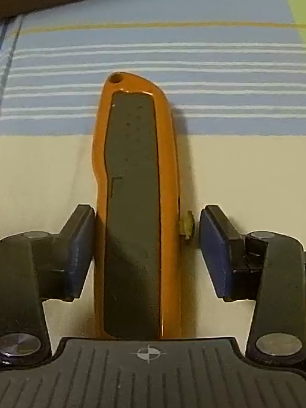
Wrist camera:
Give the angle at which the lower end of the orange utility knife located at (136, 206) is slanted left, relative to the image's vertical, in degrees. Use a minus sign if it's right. 0
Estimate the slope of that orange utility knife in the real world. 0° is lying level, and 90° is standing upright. 1°
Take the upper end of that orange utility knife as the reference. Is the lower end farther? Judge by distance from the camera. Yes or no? no
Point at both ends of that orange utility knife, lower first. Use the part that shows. (137, 339) and (136, 72)
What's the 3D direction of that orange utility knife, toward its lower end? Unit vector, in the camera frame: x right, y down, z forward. (0.02, 0.89, -0.46)
